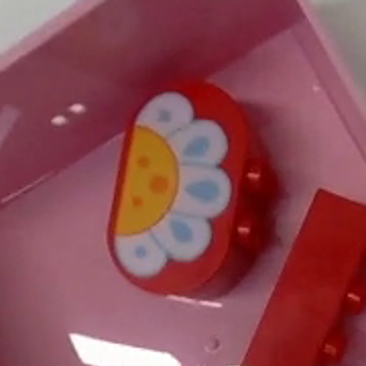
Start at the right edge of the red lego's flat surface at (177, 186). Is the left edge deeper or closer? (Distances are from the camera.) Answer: Deeper.
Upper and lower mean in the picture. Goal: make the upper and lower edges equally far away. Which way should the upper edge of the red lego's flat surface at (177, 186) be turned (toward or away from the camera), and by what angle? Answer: Turn it 12 degrees toward the camera.
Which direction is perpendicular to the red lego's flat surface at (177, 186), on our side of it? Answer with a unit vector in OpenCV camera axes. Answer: (-0.25, -0.20, -0.95)
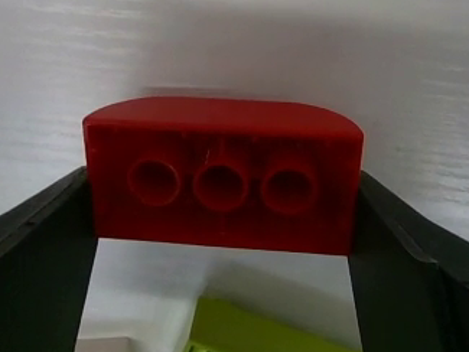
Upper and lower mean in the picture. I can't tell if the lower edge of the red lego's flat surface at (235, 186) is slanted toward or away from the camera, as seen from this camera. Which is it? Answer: Away.
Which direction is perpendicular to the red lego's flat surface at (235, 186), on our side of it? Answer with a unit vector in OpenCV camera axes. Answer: (-0.11, 0.42, -0.90)
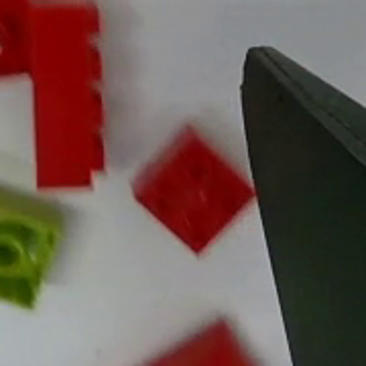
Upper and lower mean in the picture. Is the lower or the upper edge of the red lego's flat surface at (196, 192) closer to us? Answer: Upper.
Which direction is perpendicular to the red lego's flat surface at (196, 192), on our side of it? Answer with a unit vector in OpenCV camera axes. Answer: (0.07, 0.25, -0.97)
